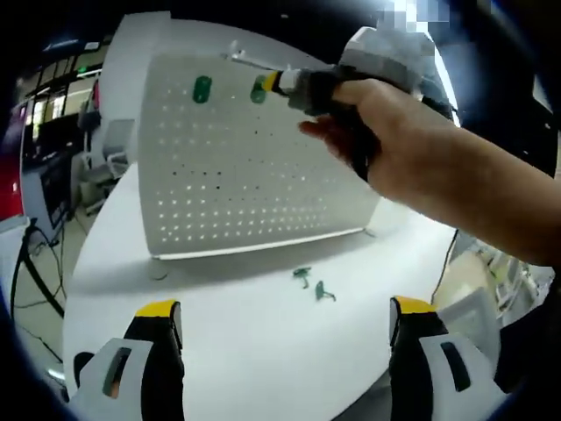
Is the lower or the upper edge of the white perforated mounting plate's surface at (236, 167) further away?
Lower.
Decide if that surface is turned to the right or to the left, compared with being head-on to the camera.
Right.
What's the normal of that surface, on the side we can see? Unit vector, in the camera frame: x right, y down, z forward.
(0.49, 0.47, -0.73)
